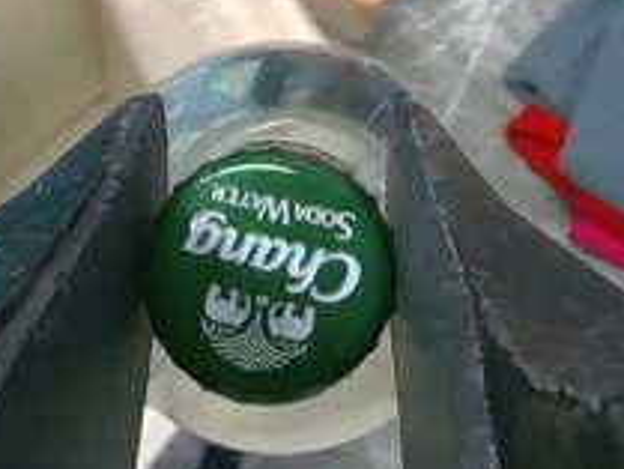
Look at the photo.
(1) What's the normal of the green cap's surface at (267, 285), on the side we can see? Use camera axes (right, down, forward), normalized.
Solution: (-0.08, 0.19, -0.98)
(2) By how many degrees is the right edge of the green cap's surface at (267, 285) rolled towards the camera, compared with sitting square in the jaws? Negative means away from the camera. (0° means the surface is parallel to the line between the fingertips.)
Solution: 4
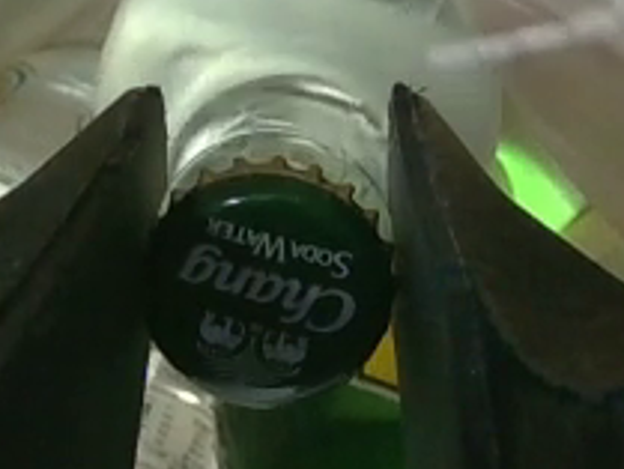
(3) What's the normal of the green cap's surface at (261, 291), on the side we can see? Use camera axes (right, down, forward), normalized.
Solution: (0.01, 0.32, -0.95)
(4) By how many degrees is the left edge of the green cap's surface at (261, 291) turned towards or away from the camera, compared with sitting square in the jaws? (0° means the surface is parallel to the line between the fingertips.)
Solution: Towards by 1 degree
